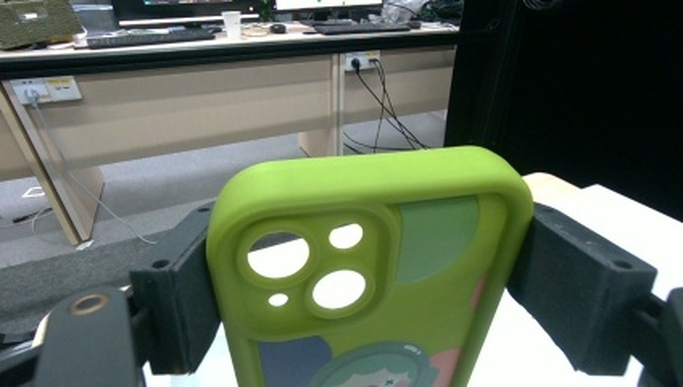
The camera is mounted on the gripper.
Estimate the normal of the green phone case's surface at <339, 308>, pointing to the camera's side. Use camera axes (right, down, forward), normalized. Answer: (0.18, 0.47, -0.86)
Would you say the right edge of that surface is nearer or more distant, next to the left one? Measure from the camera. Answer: more distant
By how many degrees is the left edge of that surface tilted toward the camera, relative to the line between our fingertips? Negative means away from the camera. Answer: 10
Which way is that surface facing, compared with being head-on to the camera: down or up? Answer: down
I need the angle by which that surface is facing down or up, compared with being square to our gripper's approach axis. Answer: down by 11°
